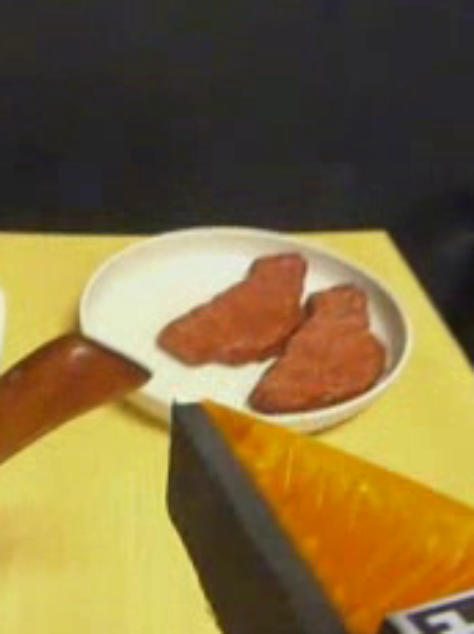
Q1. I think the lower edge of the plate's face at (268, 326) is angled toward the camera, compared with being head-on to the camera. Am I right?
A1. Yes.

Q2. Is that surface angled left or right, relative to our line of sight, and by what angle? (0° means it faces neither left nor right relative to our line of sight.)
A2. 5° right.

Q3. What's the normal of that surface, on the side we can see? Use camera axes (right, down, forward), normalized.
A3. x=0.04, y=-0.76, z=-0.65

